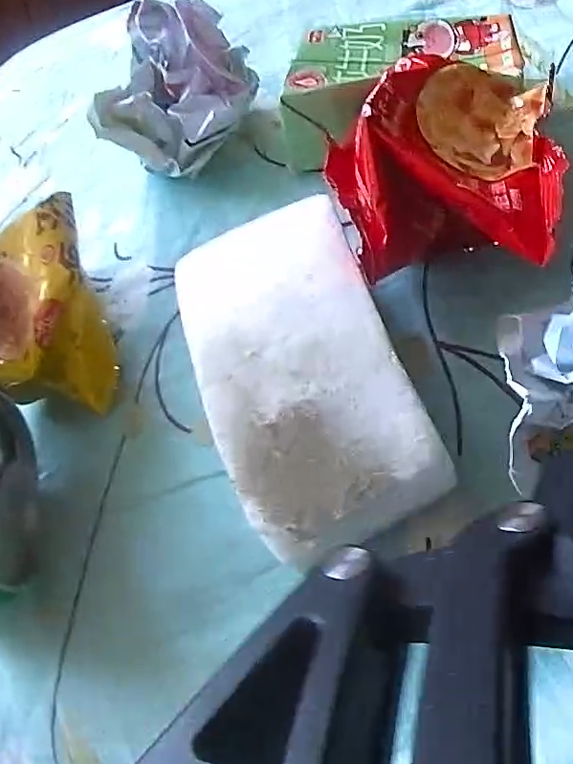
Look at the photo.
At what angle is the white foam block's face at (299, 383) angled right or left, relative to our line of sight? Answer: 24 degrees left
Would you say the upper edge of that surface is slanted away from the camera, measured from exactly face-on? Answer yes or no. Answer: yes
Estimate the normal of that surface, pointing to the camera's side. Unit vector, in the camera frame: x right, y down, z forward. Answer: x=-0.40, y=-0.33, z=-0.86
